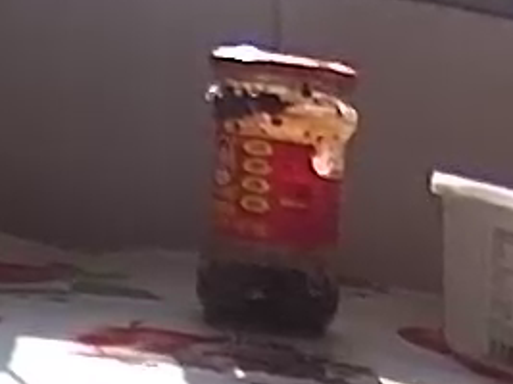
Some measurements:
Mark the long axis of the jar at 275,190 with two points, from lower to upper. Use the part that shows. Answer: 268,332 and 278,49
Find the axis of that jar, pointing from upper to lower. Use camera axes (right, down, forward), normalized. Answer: x=-0.07, y=0.99, z=0.09
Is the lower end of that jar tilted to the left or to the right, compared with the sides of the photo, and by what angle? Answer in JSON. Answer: {"direction": "left", "degrees": 2}
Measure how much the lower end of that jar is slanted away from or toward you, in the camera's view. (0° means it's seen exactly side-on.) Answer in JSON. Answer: {"direction": "away", "degrees": 5}
